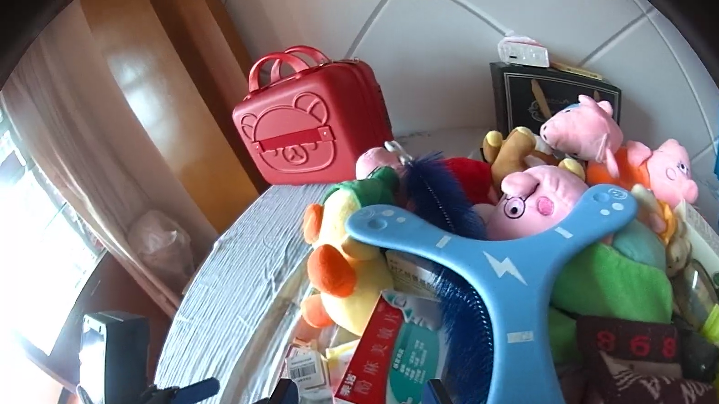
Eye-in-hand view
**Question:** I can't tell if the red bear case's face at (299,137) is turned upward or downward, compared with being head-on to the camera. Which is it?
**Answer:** Down

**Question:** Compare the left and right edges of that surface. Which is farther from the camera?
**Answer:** Left

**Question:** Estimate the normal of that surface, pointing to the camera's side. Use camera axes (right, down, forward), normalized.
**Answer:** [-0.46, 0.56, -0.68]

